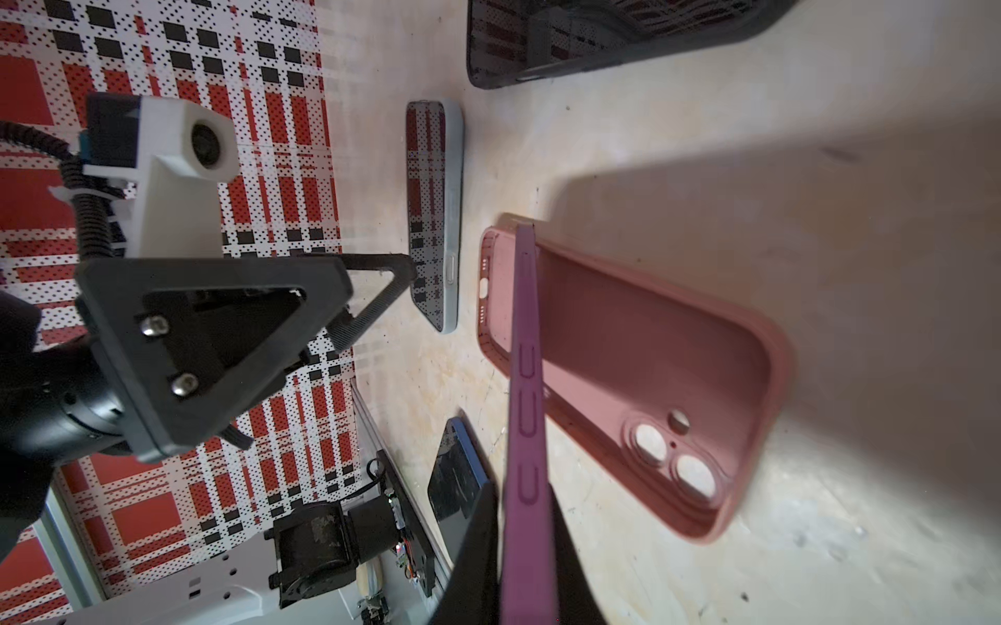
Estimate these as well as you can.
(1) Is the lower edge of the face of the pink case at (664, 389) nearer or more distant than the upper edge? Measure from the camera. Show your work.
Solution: Normal (right, down, forward): [-0.84, 0.17, -0.52]
Result: More distant
